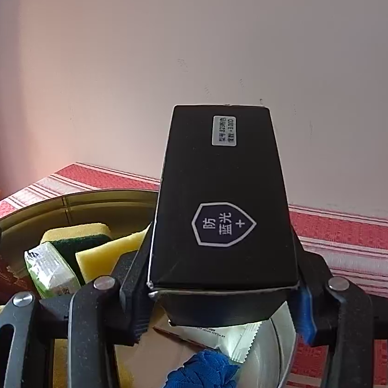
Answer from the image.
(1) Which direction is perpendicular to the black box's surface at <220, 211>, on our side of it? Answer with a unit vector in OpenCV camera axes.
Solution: [-0.05, -0.61, -0.79]
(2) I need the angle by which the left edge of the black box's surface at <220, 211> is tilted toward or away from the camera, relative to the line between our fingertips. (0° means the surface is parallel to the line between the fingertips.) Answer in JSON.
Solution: {"direction": "none", "degrees": 0}
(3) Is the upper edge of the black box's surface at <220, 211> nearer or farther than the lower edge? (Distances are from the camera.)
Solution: farther
